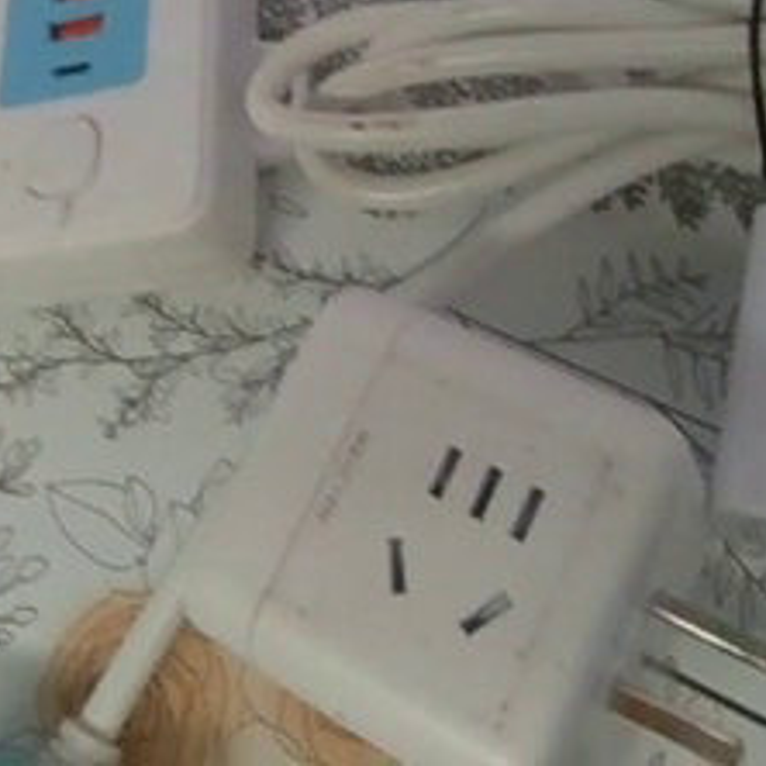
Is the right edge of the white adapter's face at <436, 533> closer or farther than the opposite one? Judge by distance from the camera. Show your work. Normal (right, down, forward): x=-0.26, y=-0.27, z=-0.93
Result: closer
